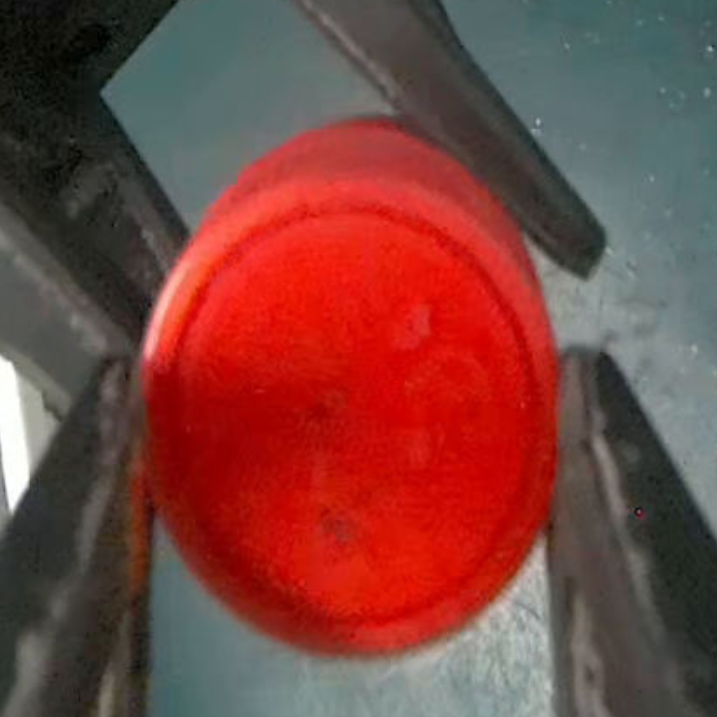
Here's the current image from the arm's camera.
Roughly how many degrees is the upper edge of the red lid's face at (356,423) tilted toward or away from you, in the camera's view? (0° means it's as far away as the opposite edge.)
24° toward me
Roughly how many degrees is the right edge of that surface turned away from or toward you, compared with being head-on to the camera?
2° toward me
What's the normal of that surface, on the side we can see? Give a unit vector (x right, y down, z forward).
x=-0.04, y=0.37, z=-0.93
